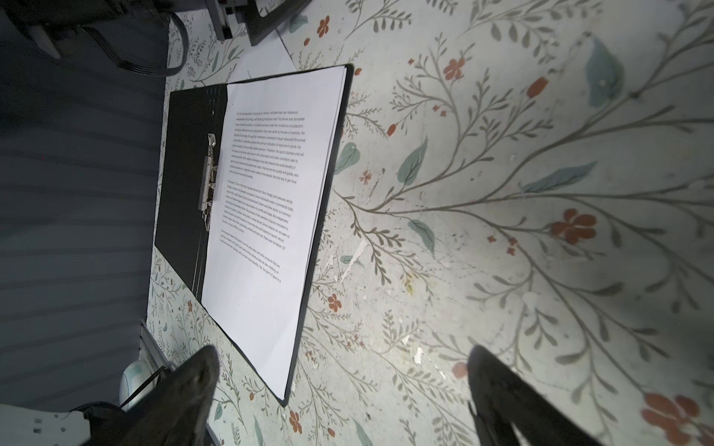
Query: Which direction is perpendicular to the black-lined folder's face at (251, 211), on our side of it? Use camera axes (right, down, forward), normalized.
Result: x=-0.60, y=-0.02, z=-0.80
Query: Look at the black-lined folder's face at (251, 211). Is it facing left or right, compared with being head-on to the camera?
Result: Left.
